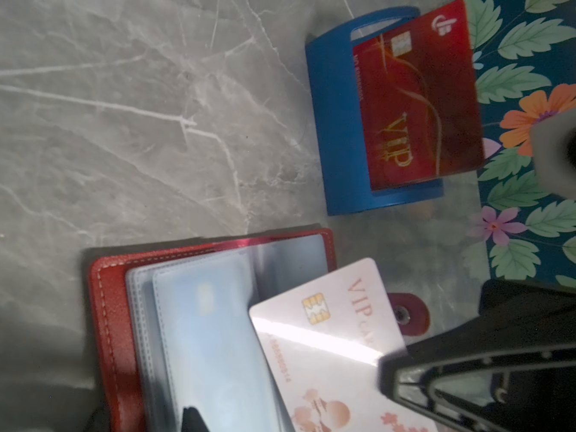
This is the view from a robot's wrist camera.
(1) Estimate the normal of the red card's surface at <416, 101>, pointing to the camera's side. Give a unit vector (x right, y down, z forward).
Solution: [-0.08, -0.01, -1.00]
